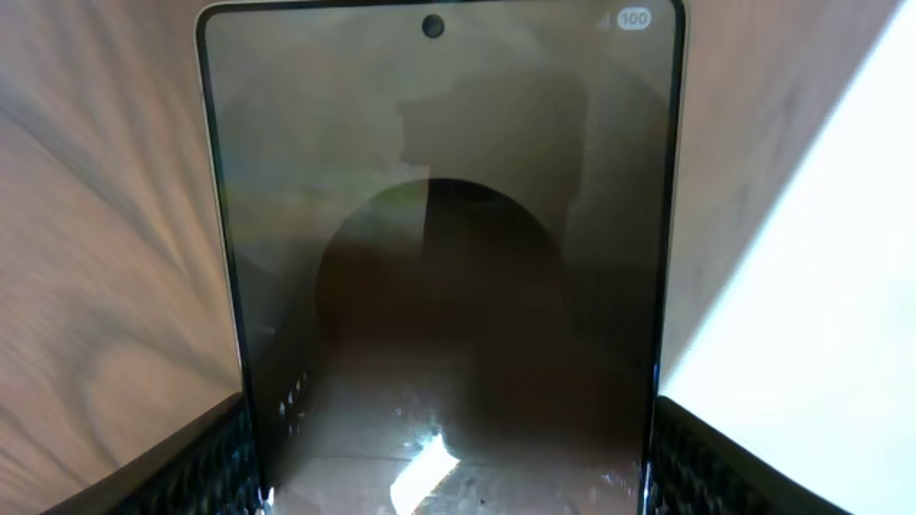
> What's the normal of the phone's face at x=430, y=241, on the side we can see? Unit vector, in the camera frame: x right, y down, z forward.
[-0.03, 0.23, -0.97]
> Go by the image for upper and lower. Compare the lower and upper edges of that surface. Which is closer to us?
Upper
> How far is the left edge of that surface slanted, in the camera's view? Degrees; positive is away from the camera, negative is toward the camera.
5
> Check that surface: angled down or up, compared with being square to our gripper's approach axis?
Up
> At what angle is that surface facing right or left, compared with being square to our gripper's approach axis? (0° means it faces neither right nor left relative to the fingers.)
Left by 1 degree
